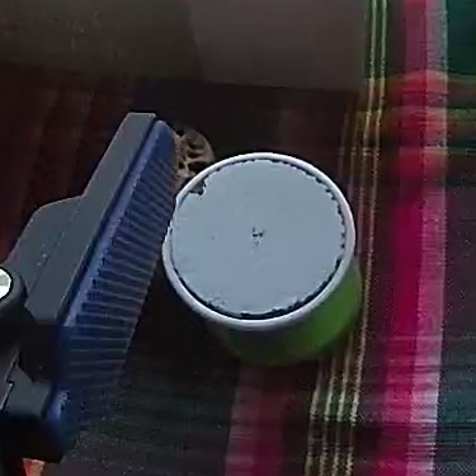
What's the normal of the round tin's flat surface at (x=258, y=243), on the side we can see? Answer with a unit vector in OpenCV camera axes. (-0.16, -0.37, -0.92)
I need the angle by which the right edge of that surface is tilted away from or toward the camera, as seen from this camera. 8 degrees toward.
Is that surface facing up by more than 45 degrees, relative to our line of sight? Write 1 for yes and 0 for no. 0
